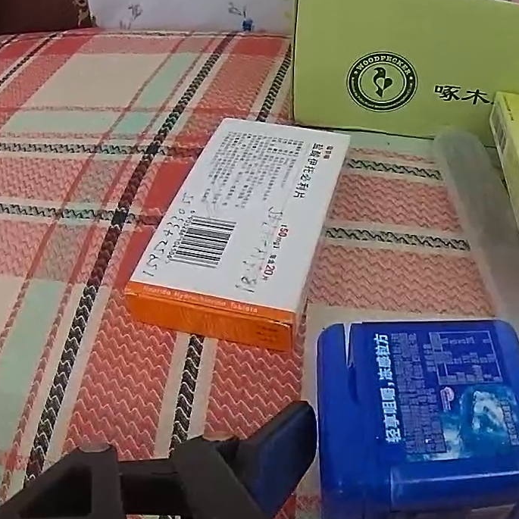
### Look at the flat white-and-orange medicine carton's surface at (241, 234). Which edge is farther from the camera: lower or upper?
Upper

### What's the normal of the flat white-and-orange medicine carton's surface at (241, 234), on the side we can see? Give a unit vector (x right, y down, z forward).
[-0.06, -0.67, -0.74]

